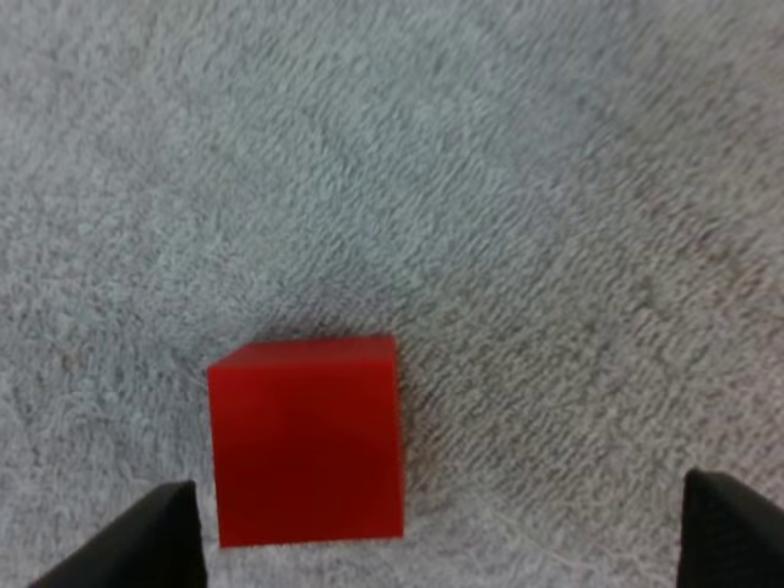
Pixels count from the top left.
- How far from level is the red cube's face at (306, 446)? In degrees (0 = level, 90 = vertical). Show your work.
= Normal (right, down, forward): [0.04, 0.08, -1.00]
Up: [-0.02, 0.10, -1.00]
Result: 3°
